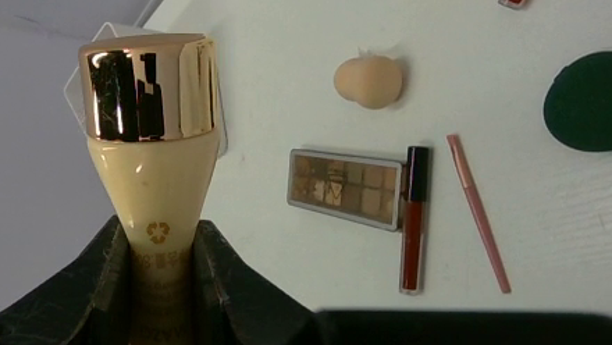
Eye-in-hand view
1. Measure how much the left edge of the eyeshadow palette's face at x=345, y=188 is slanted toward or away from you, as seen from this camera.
Away from me by 46 degrees.
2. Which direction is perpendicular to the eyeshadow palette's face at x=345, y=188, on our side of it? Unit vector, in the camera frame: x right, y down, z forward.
x=-0.77, y=0.02, z=-0.64
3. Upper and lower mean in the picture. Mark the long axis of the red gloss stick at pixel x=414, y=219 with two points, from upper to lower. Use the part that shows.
x=420, y=146 and x=407, y=293
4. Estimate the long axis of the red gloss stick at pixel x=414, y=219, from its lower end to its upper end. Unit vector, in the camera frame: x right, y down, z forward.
x=0.07, y=-0.99, z=-0.08
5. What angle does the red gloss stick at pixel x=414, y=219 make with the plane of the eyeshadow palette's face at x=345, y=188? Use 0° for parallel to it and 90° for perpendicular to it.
1 degree.
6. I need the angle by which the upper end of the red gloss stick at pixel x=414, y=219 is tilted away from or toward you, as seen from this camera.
Toward me by 8 degrees.
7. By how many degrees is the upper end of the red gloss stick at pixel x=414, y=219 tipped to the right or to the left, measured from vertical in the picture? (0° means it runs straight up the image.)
To the right by 5 degrees.
